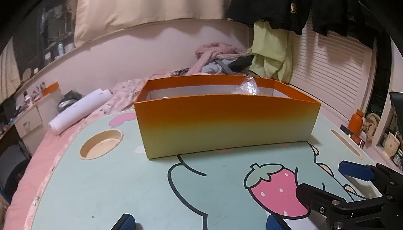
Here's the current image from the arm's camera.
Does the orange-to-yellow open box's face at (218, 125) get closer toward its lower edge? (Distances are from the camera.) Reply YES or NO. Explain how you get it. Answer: Normal (right, down, forward): x=0.21, y=0.44, z=-0.87
Result: NO
